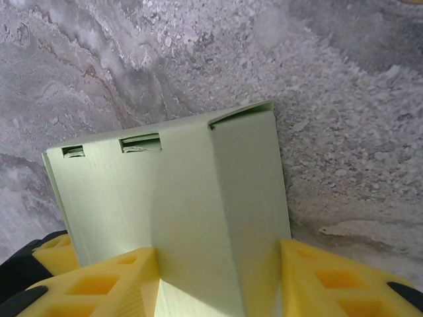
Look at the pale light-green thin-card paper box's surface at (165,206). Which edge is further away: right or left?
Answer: Left
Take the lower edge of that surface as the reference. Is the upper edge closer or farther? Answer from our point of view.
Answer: Closer
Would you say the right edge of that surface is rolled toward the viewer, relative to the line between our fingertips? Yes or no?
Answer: Yes
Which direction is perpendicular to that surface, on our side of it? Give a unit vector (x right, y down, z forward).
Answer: [-0.56, 0.26, -0.79]
